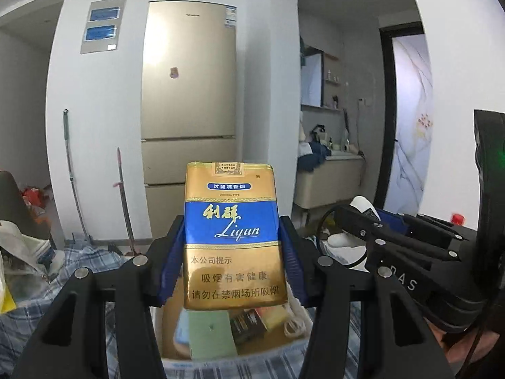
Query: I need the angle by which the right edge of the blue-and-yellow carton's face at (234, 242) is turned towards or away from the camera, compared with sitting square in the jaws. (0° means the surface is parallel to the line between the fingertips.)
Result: Away from the camera by 3 degrees.
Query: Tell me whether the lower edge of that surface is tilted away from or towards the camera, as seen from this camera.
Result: Towards the camera.
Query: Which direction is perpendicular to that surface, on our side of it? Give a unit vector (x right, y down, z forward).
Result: (0.15, -0.44, -0.88)
